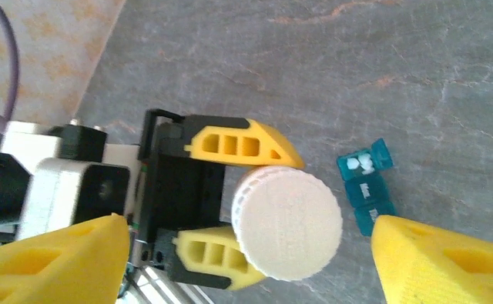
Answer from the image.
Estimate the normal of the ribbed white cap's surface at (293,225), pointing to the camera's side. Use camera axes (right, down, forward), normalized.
x=0.00, y=-0.01, z=-1.00
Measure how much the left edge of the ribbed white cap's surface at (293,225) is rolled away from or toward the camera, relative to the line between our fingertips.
toward by 1°
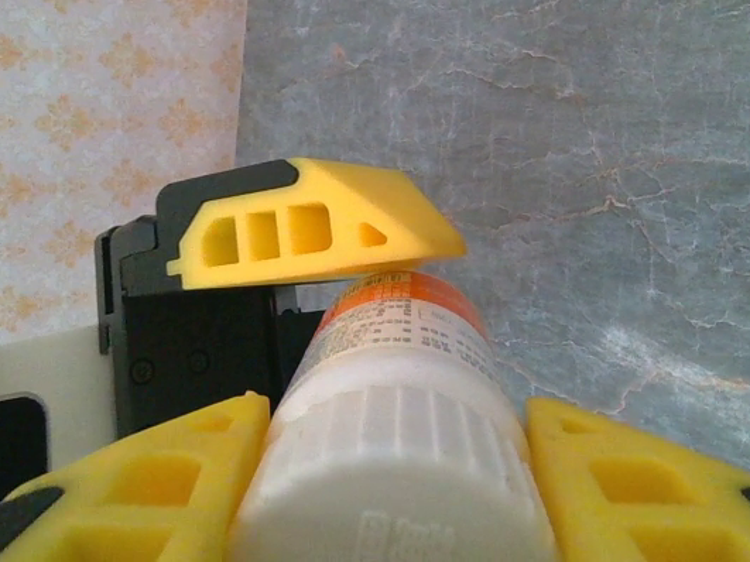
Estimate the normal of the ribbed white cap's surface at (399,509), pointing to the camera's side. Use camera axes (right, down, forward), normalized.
x=-0.09, y=0.09, z=-0.99
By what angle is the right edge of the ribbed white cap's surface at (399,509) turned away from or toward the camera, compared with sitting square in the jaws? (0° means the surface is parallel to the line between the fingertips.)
toward by 3°
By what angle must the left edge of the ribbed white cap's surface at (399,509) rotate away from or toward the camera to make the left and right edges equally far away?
turn it toward the camera by 3°
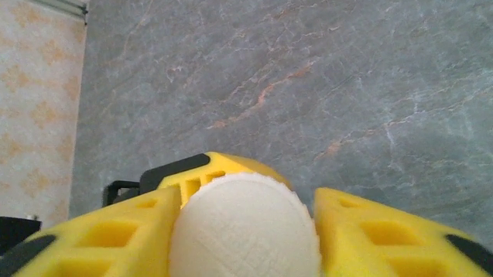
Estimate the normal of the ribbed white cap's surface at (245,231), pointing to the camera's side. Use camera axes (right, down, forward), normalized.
x=-0.12, y=-0.31, z=-0.94
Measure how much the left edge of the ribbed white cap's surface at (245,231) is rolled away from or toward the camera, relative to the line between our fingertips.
away by 6°
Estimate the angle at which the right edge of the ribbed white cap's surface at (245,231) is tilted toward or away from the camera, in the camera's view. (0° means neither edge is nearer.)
toward by 7°
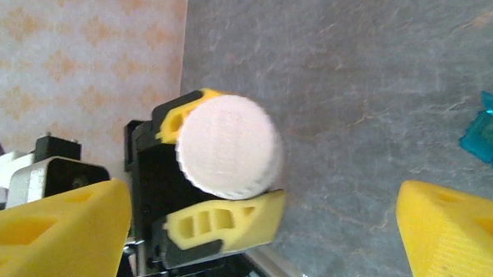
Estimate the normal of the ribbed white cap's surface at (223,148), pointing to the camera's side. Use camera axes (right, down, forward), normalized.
x=-0.12, y=-0.11, z=-0.99
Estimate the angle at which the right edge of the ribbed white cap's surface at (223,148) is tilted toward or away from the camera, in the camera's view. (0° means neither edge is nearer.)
toward by 11°
